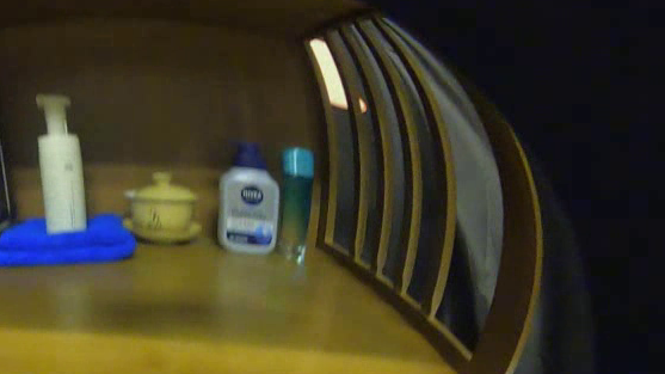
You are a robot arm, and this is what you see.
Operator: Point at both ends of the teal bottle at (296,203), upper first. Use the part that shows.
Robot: (297,146) and (290,261)
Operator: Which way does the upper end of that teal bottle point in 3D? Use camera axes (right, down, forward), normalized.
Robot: x=0.16, y=-0.99, z=-0.07
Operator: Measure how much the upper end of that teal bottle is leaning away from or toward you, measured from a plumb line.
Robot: 1 degree away
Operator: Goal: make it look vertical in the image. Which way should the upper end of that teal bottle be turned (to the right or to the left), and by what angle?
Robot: turn it 3 degrees left
